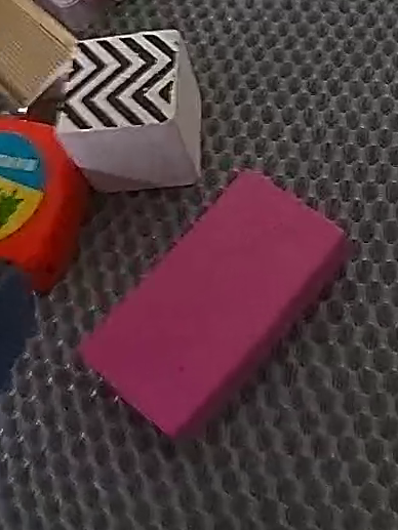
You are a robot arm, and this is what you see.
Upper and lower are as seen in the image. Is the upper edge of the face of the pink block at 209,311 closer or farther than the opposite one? Farther.
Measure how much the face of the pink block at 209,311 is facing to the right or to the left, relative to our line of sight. 13° left.
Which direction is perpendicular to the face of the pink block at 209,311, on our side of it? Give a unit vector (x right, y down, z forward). [-0.23, -0.34, -0.91]
